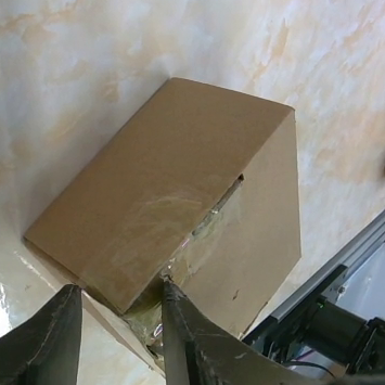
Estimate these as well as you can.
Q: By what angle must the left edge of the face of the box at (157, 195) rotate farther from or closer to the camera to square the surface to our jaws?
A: Turn it closer to the camera by 18 deg
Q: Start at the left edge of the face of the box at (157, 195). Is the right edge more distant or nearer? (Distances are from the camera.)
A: Nearer
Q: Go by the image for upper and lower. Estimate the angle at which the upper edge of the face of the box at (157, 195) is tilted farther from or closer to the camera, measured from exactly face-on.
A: Farther from the camera by 38 deg
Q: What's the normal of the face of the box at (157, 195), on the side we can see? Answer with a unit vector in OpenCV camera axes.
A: x=-0.18, y=-0.61, z=-0.77
